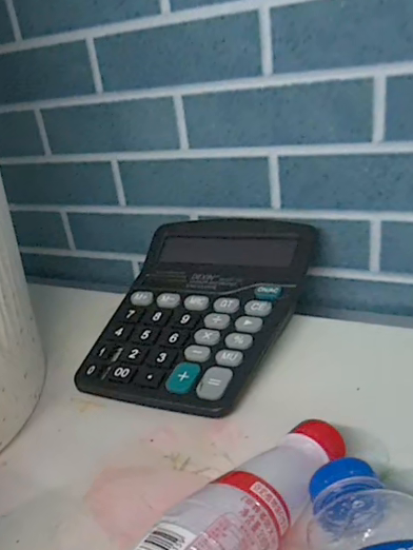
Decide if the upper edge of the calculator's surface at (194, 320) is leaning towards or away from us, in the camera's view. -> Away from us.
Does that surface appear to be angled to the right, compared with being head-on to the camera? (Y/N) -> N
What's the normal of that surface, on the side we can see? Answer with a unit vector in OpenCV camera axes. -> [-0.21, -0.75, -0.63]
